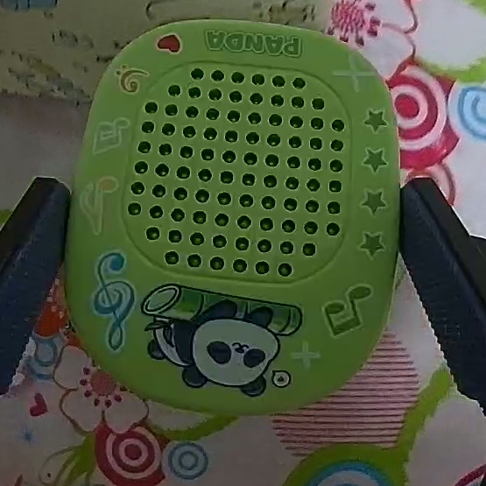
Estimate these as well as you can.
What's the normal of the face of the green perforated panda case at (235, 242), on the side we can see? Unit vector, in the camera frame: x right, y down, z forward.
[0.01, -0.11, -0.99]
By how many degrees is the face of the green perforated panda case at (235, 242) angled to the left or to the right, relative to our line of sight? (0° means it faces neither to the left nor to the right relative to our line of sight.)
0 deg
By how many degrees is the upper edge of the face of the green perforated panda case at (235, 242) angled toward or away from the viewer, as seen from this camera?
Away by 7 deg
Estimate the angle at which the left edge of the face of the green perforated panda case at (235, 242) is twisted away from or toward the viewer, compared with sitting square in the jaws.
0 deg
